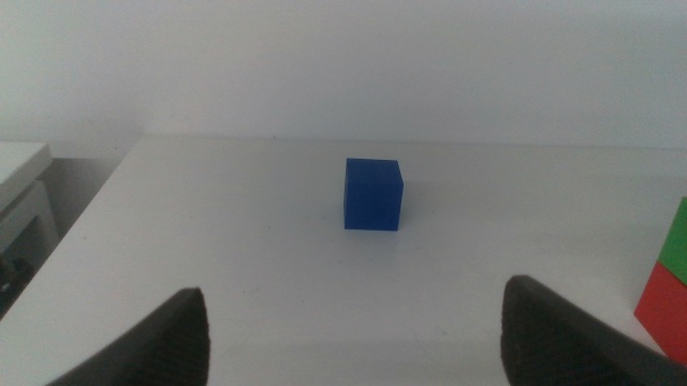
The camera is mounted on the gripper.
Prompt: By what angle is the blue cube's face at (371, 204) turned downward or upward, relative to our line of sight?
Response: Downward by 34°

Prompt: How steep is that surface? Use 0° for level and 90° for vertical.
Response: 86°

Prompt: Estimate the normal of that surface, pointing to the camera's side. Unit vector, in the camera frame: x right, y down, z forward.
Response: x=-0.01, y=0.54, z=-0.84

